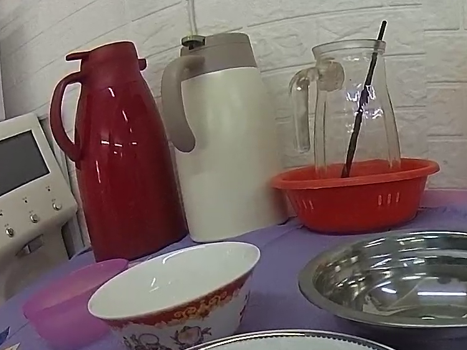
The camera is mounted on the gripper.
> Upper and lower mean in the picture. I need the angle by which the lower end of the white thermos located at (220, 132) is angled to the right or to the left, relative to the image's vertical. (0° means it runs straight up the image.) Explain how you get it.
Ends: lower (238, 236); upper (208, 30)
Result: to the right by 8°
